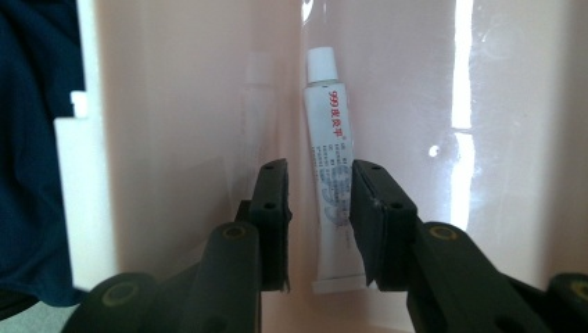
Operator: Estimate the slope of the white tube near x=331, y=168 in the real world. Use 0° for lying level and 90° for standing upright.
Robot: 2 degrees
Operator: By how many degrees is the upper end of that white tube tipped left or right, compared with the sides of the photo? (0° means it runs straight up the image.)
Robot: left by 5 degrees
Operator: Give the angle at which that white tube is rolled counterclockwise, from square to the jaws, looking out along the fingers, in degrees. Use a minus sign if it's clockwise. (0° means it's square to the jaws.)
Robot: 6
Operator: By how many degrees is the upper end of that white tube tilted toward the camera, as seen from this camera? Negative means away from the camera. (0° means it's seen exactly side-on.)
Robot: 12
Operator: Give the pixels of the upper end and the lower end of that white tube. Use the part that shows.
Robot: x=321, y=47 and x=342, y=291
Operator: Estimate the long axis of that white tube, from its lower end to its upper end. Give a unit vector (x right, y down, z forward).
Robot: [-0.10, -0.98, -0.16]
